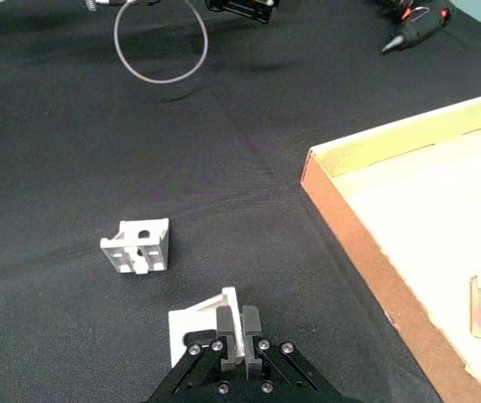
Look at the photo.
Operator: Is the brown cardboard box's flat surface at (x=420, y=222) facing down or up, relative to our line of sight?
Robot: Up
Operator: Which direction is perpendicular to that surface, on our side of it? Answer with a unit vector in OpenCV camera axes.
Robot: [0.06, -0.56, -0.82]
